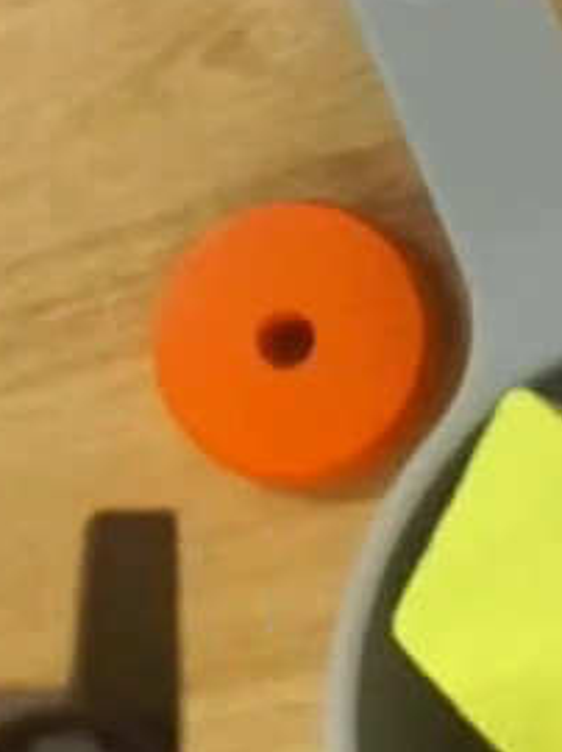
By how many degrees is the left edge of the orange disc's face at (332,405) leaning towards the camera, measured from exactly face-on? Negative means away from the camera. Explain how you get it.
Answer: Normal (right, down, forward): [-0.25, -0.10, -0.96]
Result: -13
